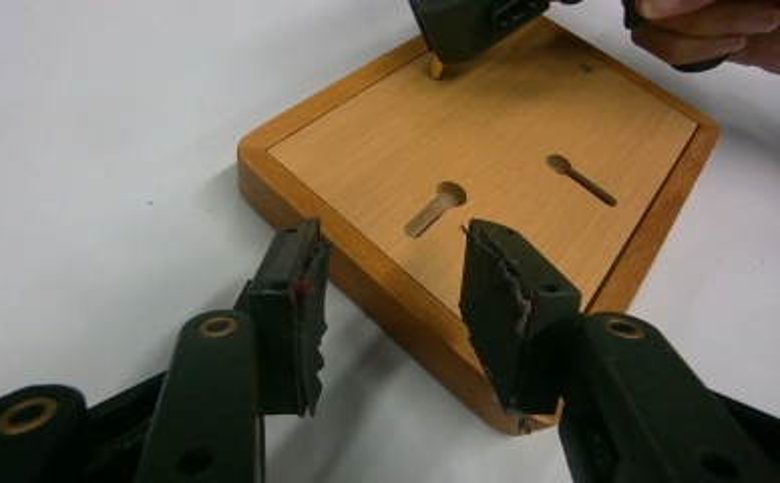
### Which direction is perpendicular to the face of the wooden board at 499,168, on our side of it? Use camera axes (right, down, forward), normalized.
x=0.24, y=-0.51, z=-0.82

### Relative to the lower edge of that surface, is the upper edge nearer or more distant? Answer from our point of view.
More distant

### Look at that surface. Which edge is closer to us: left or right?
The left edge

